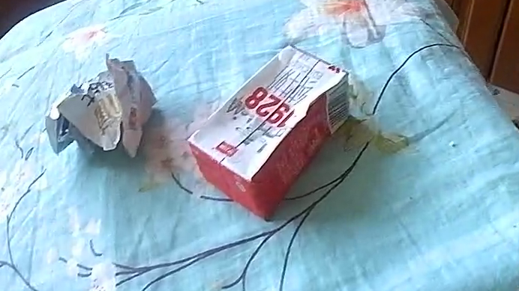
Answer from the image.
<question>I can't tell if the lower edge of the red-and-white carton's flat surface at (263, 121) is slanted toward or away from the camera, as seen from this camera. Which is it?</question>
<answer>Toward.</answer>
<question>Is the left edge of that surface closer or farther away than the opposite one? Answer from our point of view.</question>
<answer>Farther away.</answer>
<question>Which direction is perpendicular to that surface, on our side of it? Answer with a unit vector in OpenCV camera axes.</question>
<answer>[-0.22, -0.66, -0.72]</answer>
